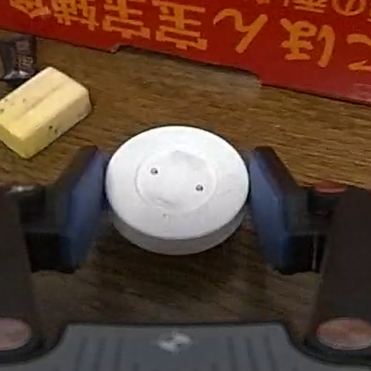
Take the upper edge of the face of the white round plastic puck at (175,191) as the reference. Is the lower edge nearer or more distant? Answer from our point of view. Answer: Nearer
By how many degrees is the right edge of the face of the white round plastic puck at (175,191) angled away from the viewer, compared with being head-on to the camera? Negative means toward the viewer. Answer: 3
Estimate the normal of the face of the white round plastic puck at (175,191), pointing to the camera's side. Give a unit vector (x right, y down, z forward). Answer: x=0.05, y=-0.63, z=-0.77
